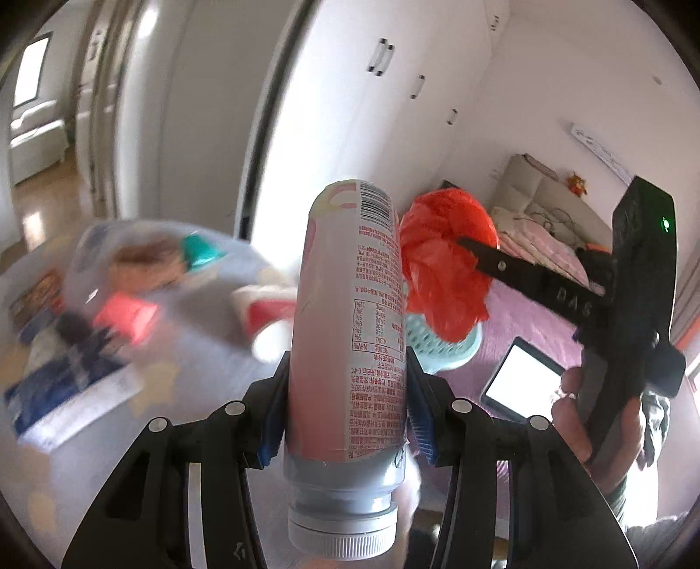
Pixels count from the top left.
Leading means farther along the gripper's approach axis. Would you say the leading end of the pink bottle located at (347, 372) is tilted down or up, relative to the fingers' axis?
up
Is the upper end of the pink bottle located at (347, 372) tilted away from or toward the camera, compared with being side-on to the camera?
away from the camera
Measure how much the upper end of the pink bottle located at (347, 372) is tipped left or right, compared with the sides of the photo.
0 degrees
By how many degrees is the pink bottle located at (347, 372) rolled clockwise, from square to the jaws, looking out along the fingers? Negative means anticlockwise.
0
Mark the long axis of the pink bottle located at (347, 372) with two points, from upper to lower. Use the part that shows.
(348, 179) and (346, 560)
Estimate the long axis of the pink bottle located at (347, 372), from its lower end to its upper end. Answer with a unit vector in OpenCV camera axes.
[0.00, -0.88, 0.47]
